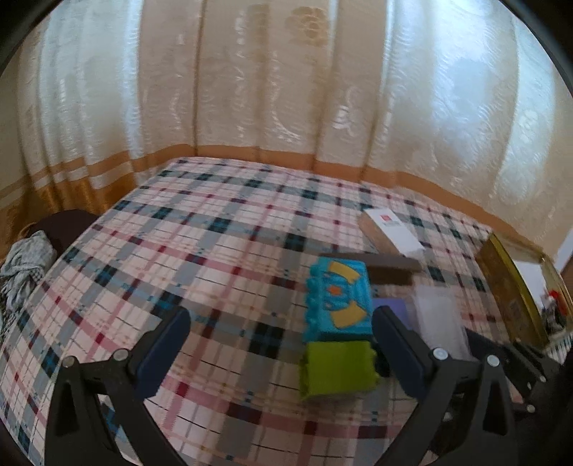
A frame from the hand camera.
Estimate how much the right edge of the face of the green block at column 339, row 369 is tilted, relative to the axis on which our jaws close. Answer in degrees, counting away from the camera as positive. 3
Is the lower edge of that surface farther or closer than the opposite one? closer
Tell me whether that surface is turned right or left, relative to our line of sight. right
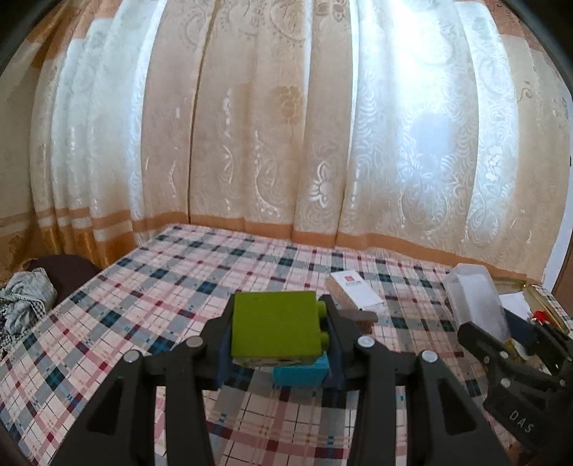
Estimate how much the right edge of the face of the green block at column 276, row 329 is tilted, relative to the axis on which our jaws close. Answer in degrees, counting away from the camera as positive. -4
